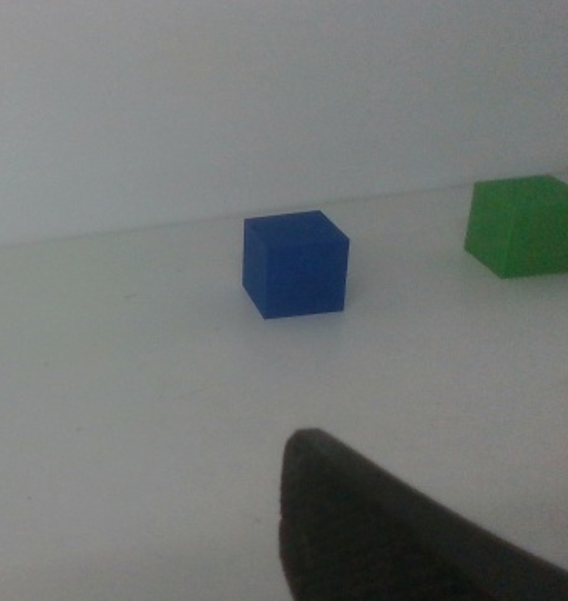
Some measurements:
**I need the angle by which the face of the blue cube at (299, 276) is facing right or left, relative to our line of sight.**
19 deg right

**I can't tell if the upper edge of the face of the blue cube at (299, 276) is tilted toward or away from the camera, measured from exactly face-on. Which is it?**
toward the camera

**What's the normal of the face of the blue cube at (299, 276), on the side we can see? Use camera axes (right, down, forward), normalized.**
x=0.27, y=0.50, z=-0.83

